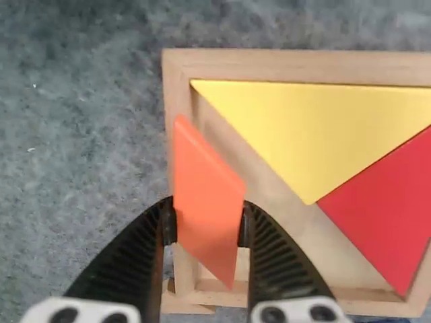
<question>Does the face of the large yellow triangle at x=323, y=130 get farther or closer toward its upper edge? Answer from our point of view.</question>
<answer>closer</answer>
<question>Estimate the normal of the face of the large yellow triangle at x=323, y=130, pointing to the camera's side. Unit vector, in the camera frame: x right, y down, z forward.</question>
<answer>(-0.03, 0.46, -0.89)</answer>
